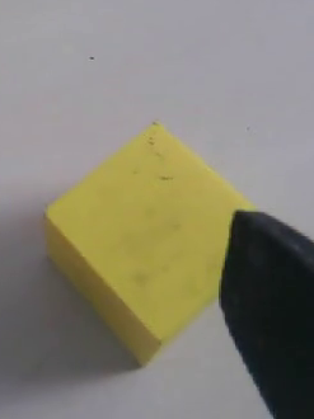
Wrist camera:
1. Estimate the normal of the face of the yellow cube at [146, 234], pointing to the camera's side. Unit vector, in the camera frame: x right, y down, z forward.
(0.12, -0.34, -0.93)
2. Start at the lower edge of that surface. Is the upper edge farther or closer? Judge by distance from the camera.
farther
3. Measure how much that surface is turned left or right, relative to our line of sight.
right by 6 degrees
